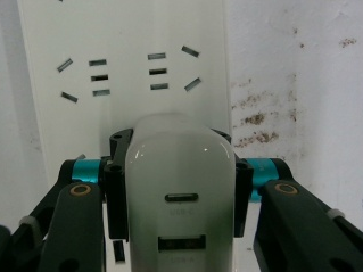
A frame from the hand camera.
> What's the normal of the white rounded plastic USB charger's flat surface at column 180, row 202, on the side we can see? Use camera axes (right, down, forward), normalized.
x=0.10, y=0.17, z=-0.98
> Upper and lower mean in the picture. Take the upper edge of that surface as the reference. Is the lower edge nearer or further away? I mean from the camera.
Further away.
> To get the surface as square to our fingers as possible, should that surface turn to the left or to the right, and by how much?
Turn it to the right by 4 deg.
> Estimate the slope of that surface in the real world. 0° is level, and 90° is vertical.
1 deg.
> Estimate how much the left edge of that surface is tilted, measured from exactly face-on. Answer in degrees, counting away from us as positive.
-5
